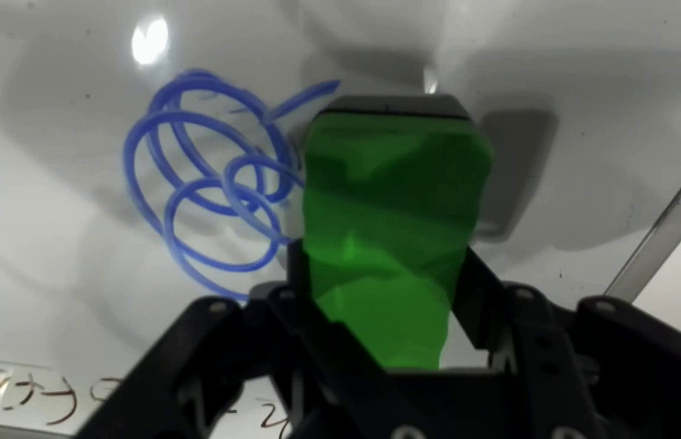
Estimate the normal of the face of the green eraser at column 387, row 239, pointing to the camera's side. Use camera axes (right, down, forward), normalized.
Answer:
(0.05, 0.40, -0.91)
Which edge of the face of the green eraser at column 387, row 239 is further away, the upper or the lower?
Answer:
Lower.
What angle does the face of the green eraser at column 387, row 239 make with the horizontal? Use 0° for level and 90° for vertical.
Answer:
7°.
